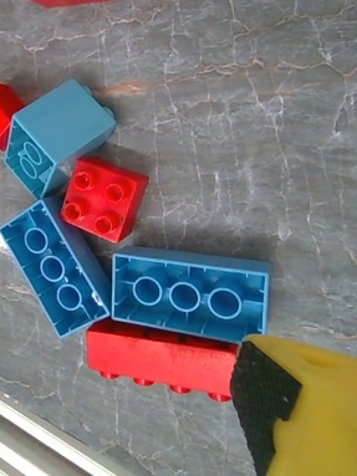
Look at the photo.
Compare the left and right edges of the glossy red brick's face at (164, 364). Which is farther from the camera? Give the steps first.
Normal (right, down, forward): [-0.20, 0.28, -0.94]
Result: Left.
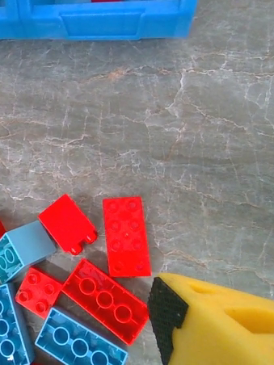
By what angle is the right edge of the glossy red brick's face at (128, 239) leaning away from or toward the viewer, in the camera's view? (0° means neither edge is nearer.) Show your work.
Normal (right, down, forward): [0.03, -0.24, -0.97]
Result: Away by 1 deg.
